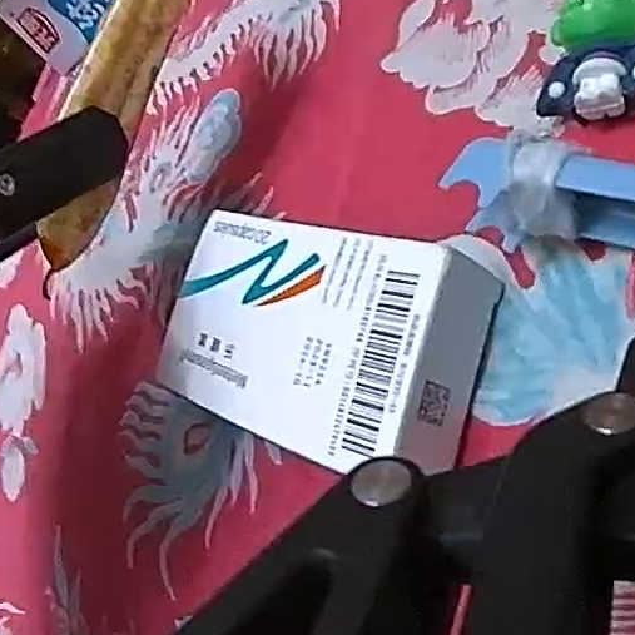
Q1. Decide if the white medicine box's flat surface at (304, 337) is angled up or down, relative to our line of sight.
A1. up

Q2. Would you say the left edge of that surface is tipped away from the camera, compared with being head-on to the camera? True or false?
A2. true

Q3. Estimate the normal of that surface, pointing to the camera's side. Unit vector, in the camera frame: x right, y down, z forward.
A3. x=-0.69, y=-0.33, z=-0.65

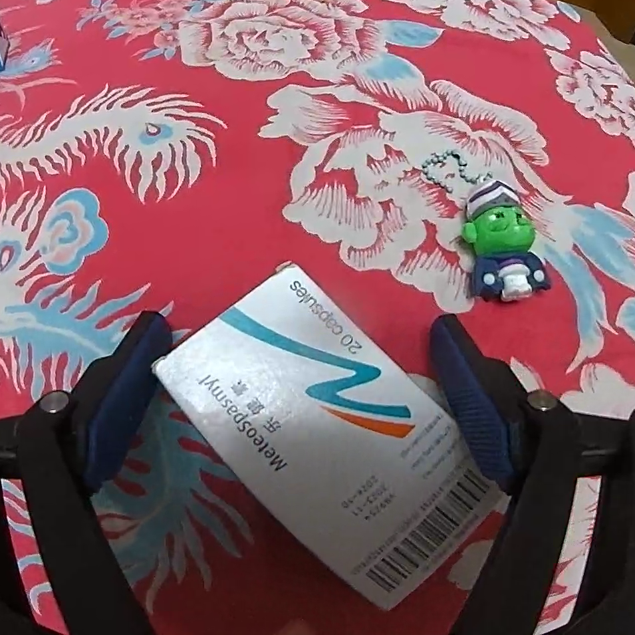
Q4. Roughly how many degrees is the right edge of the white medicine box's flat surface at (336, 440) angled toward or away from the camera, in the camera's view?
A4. away from the camera by 8 degrees

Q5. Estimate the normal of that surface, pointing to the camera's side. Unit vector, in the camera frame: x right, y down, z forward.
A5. x=0.09, y=-0.33, z=-0.94

